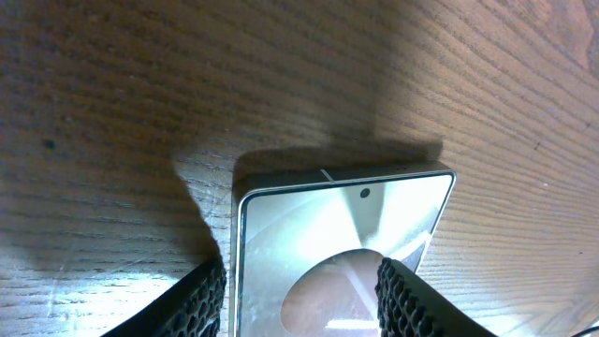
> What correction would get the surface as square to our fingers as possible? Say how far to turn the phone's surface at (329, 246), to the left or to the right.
Turn it 22 degrees left.
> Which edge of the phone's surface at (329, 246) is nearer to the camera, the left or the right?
Left.
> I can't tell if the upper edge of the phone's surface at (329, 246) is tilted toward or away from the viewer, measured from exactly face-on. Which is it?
Toward.
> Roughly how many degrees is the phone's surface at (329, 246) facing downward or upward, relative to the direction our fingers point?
5 degrees down.
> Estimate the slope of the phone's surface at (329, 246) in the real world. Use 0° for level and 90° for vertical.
3 degrees.
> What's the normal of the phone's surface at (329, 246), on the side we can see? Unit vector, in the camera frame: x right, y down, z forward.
x=0.36, y=0.48, z=-0.80
